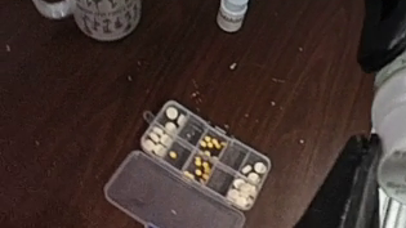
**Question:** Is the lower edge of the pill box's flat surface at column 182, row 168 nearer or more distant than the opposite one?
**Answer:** Nearer

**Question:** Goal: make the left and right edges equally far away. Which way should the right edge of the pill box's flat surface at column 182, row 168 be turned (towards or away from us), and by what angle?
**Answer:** Turn it 1 deg towards us

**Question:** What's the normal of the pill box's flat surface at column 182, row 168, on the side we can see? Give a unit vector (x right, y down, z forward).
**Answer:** x=0.08, y=-0.38, z=-0.92

